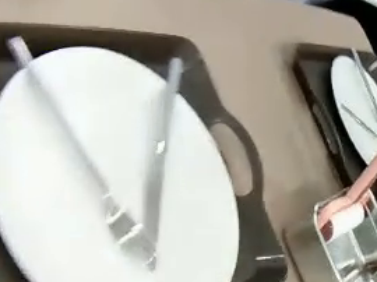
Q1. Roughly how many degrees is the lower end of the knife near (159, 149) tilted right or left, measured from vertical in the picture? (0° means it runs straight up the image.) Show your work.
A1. Ends: lower (147, 242); upper (175, 57)
Result: 9° left

